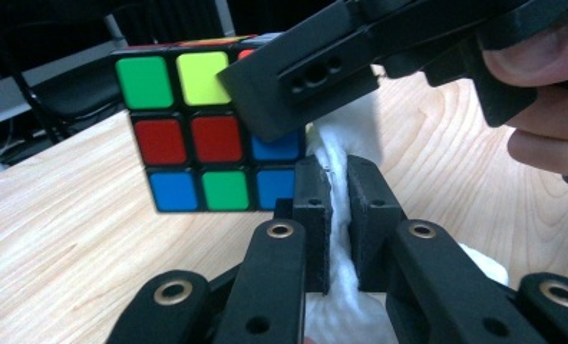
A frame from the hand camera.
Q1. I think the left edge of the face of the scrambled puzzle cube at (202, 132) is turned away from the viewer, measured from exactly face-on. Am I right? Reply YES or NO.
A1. YES

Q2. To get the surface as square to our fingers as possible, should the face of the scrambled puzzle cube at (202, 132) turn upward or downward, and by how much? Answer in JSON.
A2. {"turn": "up", "degrees": 7}

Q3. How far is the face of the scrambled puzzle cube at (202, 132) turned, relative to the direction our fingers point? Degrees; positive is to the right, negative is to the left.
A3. -2

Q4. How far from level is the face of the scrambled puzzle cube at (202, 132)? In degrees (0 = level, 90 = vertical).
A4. 75 degrees

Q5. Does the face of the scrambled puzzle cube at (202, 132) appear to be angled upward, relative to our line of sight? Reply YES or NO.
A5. NO

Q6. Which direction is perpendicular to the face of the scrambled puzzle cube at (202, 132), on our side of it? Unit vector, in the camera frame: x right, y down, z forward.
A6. (-0.10, 0.43, -0.90)

